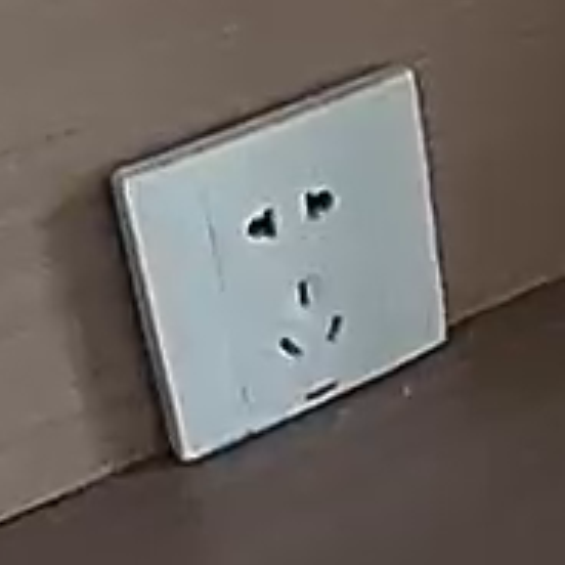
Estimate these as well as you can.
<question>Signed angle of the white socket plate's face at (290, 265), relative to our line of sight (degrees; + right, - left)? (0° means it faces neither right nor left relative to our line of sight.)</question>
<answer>31</answer>
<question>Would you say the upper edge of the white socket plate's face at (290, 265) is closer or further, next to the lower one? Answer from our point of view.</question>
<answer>closer</answer>
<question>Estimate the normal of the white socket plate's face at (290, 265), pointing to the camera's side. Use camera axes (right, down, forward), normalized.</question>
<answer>[0.48, 0.38, -0.79]</answer>
